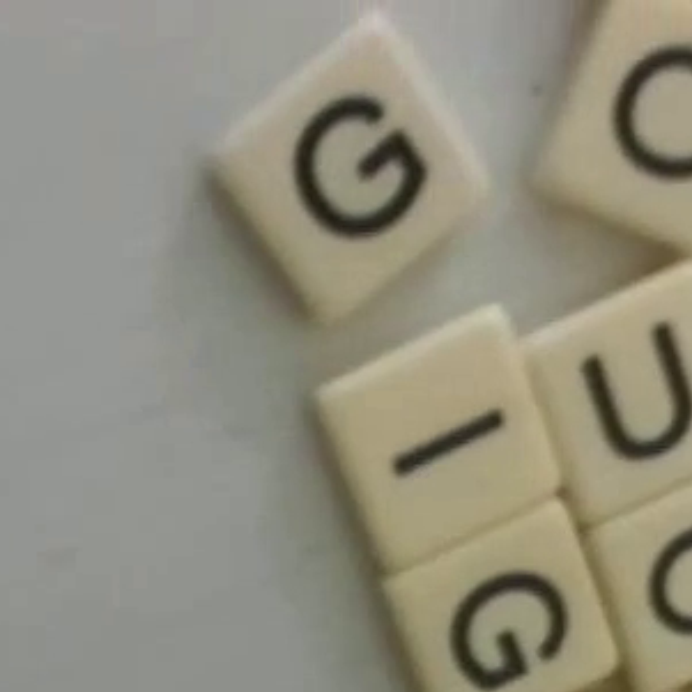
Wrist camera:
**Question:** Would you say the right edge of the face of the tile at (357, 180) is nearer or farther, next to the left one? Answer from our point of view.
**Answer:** farther

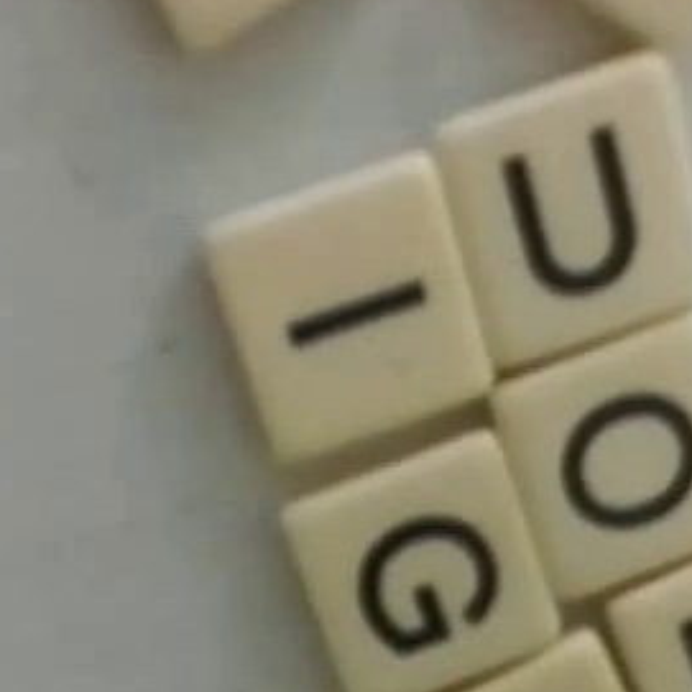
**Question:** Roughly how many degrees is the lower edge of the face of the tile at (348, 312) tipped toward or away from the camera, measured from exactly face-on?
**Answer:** 6 degrees away

